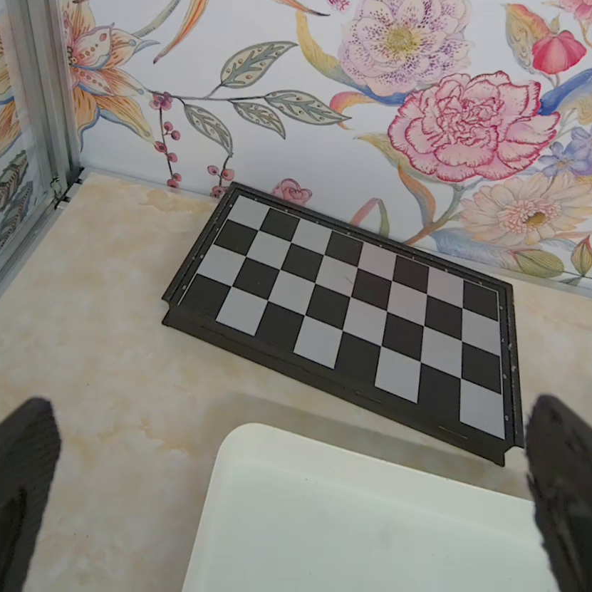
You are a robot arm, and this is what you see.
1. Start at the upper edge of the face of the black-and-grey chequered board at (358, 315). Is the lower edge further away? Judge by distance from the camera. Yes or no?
no
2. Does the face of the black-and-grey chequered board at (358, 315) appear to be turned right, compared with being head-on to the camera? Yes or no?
yes
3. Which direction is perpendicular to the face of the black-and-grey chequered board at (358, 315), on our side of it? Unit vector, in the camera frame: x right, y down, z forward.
(0.17, -0.57, -0.81)
